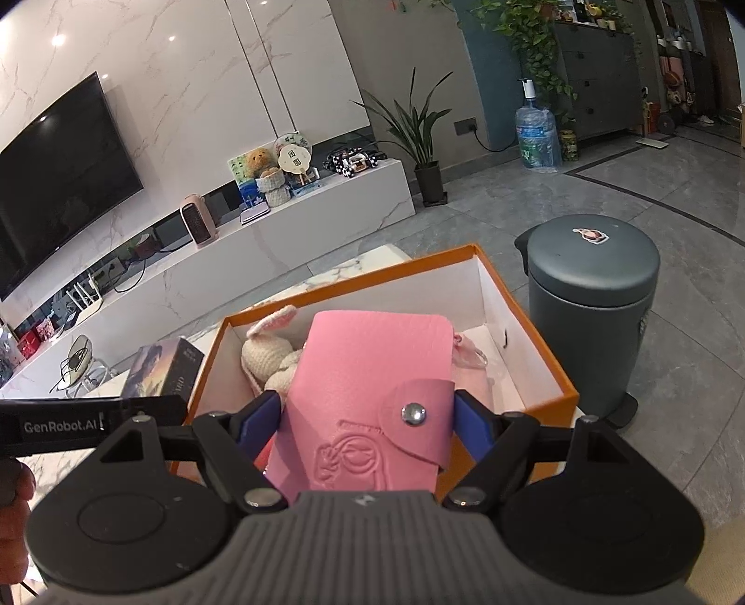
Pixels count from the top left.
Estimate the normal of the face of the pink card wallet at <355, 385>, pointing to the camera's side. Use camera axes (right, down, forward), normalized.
[-0.10, -0.64, -0.76]
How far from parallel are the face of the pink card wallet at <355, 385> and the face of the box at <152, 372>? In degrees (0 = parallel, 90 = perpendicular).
16°
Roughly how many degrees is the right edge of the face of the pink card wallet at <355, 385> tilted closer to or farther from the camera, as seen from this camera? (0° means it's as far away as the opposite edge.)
9° closer
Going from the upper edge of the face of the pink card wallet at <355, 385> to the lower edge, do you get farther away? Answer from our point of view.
no
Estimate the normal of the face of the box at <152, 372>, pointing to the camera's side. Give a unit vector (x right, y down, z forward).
[-0.37, -0.61, -0.70]
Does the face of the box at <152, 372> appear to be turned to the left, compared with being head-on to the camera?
yes
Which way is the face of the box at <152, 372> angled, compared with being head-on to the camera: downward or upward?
up
